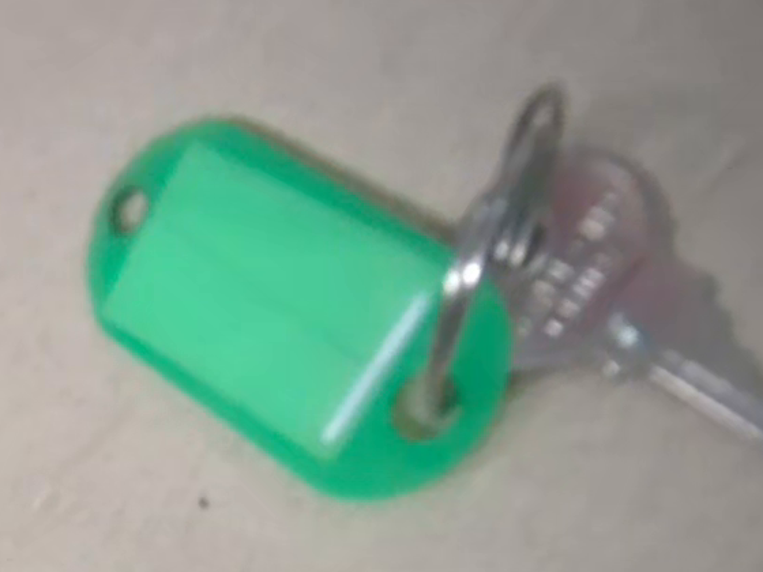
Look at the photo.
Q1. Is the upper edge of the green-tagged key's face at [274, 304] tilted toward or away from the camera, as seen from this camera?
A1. Away.

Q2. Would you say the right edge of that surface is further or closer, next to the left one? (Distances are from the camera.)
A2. Closer.

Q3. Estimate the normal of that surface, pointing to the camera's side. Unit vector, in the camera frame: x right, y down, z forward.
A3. (-0.22, -0.32, -0.92)

